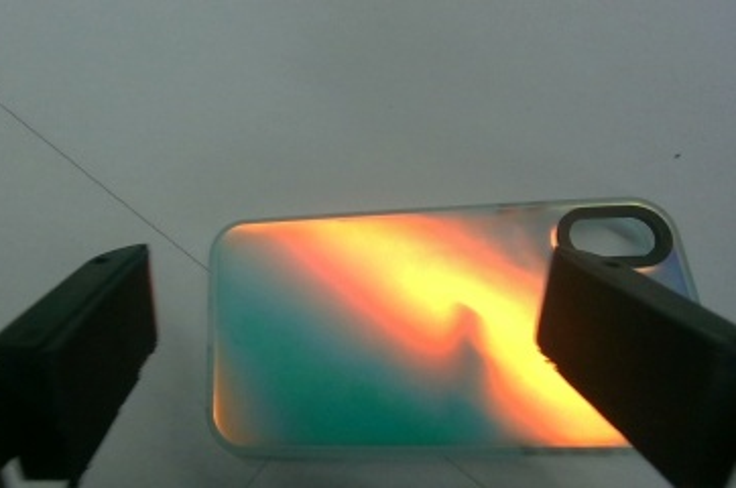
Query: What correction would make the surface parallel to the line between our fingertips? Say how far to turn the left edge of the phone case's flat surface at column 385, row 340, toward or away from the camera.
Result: Turn it 8 deg toward the camera.
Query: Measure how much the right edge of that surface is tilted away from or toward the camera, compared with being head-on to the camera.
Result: 2 deg away.
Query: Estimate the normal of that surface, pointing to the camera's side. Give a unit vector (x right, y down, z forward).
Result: x=0.00, y=-0.25, z=-0.97
